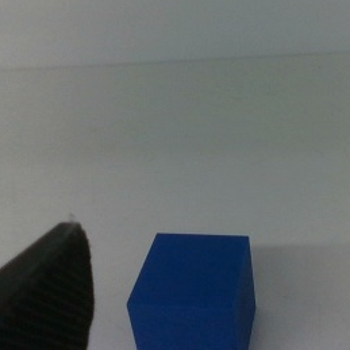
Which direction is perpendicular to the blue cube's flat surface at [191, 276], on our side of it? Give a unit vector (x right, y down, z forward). (-0.14, -0.82, -0.56)
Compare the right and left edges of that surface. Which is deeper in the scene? Left
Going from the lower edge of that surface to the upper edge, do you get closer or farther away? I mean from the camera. Farther away
